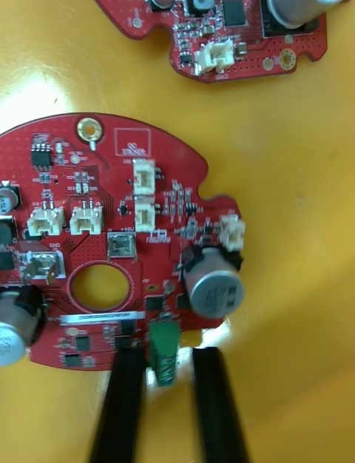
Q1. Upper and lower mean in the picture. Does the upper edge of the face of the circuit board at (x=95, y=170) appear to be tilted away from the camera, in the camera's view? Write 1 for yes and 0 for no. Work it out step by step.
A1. Normal (right, down, forward): (0.11, 0.44, -0.89)
Result: 0

